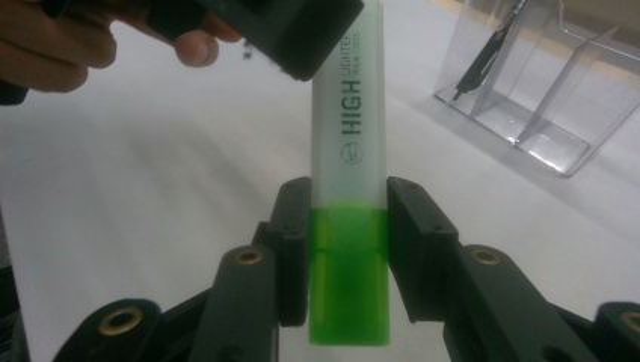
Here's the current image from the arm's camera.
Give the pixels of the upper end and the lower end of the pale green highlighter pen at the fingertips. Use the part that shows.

[352, 1] and [348, 345]

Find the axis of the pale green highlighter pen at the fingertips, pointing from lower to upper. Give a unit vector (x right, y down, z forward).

[0.03, -0.98, 0.21]

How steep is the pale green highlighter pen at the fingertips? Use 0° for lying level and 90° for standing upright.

29 deg

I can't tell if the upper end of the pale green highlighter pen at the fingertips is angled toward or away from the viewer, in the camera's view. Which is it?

away

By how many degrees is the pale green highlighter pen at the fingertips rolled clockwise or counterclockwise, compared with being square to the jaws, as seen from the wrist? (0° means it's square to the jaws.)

2 deg CW

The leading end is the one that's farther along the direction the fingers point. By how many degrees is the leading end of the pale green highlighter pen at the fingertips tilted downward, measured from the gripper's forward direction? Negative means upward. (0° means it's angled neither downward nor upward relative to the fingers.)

-60

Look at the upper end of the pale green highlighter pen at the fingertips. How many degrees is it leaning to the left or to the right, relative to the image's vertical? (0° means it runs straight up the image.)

1 deg right

